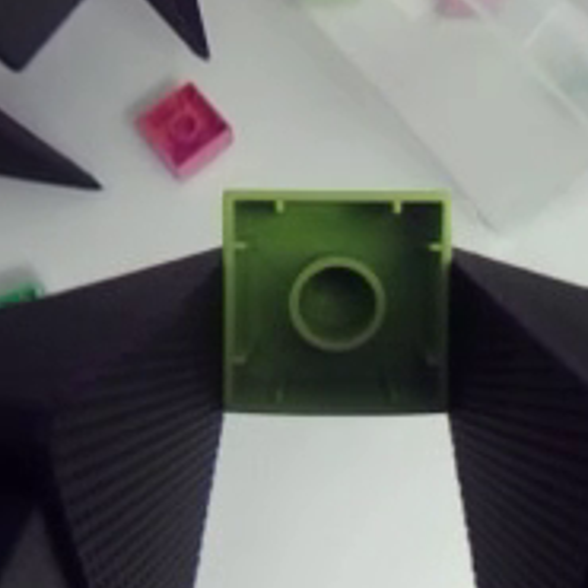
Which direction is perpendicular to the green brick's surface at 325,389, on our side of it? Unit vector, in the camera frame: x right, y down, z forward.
[-0.08, 0.15, -0.99]
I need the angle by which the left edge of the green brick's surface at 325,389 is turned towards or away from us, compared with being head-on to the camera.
away by 2°
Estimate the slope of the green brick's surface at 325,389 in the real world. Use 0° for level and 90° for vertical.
19°
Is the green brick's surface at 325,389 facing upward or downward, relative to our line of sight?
down
